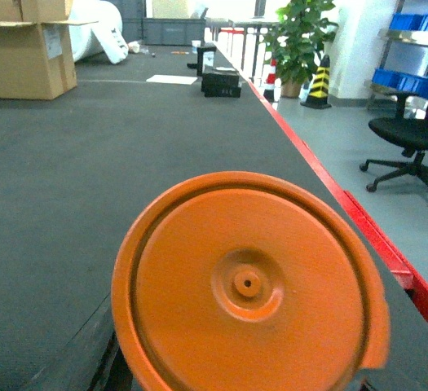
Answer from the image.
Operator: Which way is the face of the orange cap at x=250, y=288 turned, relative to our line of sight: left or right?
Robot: right
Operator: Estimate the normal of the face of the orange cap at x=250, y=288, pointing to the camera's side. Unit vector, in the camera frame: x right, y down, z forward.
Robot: x=0.07, y=-0.05, z=-1.00
